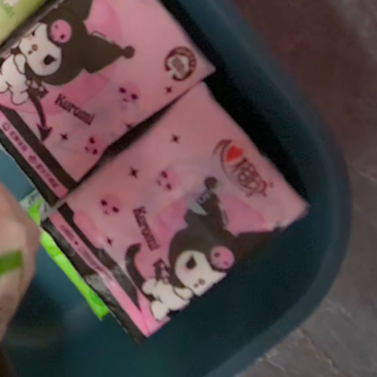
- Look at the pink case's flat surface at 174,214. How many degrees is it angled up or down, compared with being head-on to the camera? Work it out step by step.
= Normal (right, down, forward): x=0.30, y=0.19, z=-0.93
Result: down by 14 degrees
